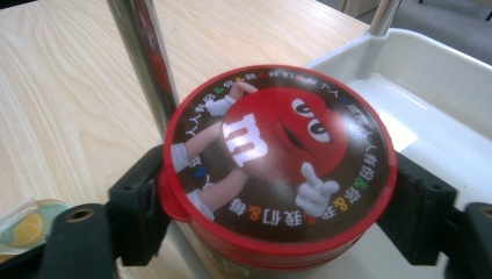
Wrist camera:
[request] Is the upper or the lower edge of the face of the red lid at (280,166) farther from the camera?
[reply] upper
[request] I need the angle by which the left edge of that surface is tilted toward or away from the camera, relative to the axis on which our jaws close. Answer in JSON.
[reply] {"direction": "away", "degrees": 1}
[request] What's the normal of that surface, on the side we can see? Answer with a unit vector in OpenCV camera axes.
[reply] (0.00, -0.58, -0.81)
